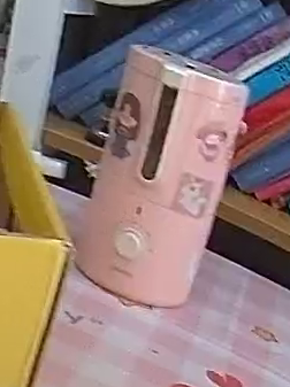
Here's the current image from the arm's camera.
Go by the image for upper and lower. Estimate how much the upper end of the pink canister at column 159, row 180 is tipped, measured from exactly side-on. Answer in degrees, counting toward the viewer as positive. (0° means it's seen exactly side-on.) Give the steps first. Ends: upper column 191, row 60; lower column 123, row 299
Axis, lower to upper (right, down, forward): x=0.30, y=-0.92, z=-0.25
Result: 14
